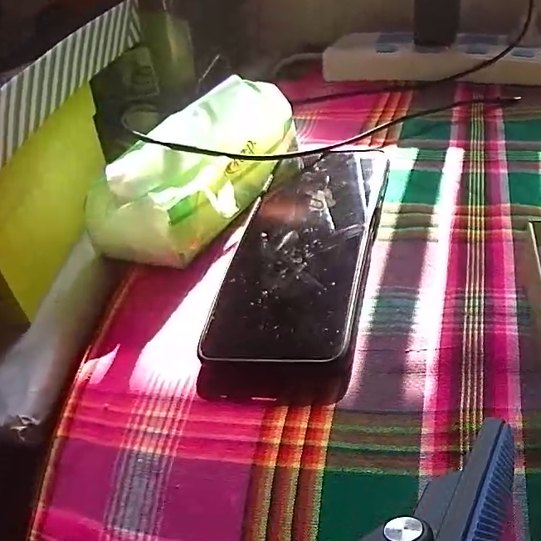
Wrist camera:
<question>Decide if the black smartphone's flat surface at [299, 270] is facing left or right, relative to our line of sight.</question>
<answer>left</answer>
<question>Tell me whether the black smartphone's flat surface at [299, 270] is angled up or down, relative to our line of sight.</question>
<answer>up</answer>
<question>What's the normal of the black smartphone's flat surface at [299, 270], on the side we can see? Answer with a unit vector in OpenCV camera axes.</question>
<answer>(-0.27, -0.72, -0.64)</answer>
